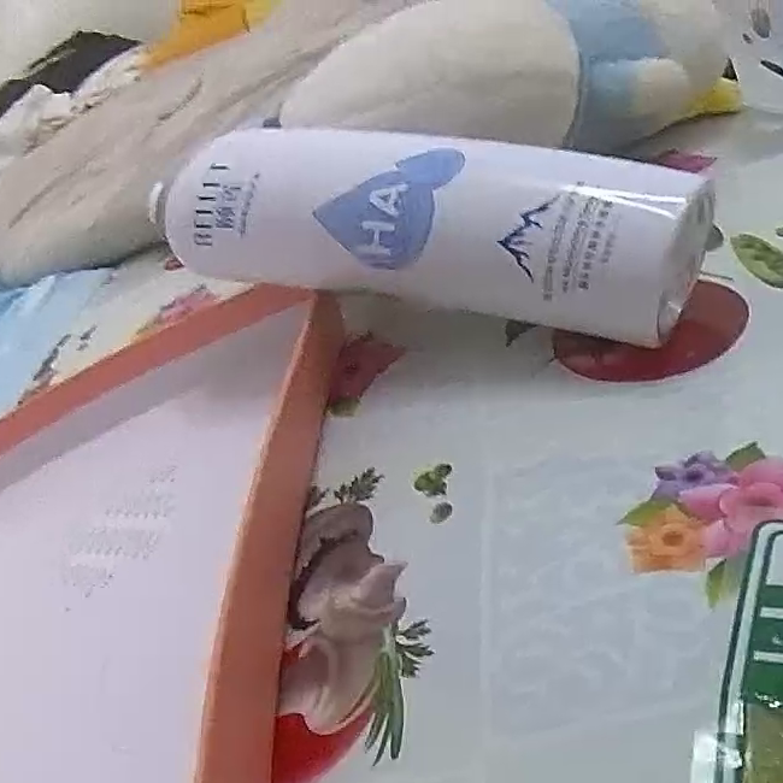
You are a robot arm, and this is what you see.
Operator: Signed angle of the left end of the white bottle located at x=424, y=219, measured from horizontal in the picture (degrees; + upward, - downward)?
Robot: 8
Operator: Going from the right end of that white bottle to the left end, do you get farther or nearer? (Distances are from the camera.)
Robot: Farther
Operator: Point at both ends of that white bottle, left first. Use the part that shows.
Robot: x=153, y=198 and x=698, y=273
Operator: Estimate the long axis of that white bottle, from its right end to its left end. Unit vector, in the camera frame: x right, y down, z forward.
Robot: (-0.86, -0.22, 0.46)
